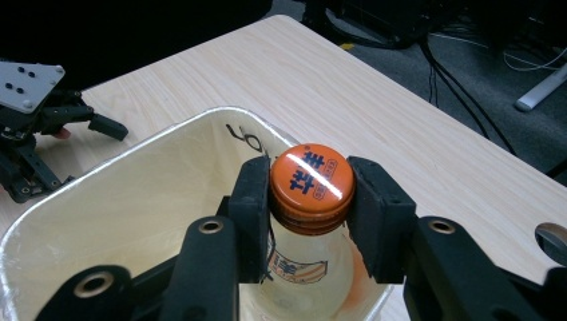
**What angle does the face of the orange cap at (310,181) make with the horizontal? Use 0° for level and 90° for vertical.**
1°

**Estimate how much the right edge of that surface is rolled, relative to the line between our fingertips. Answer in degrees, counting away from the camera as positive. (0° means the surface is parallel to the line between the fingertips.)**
1

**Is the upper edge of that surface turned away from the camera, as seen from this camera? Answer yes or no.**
yes

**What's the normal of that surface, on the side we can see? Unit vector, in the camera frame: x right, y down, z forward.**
x=0.02, y=-0.58, z=-0.81

